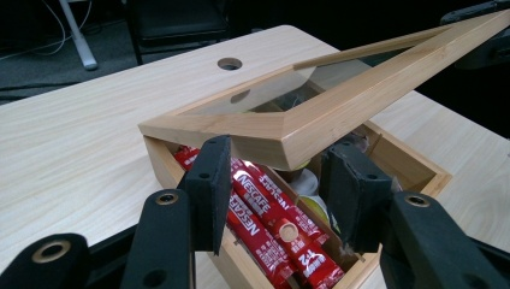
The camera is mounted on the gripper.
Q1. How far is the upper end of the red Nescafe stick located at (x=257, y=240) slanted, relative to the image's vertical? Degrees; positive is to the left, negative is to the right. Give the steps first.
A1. Ends: upper (x=225, y=198); lower (x=292, y=285)
Result: 38

